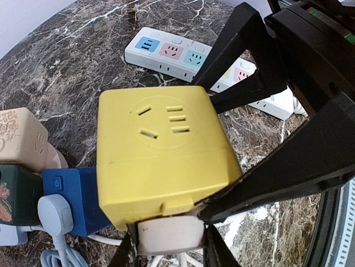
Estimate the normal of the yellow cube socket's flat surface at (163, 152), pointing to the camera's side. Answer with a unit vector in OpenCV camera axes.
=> (0.17, -0.59, -0.79)
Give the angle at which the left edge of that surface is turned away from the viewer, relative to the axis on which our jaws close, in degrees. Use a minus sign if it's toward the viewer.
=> -10
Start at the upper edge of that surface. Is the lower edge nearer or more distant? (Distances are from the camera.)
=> nearer
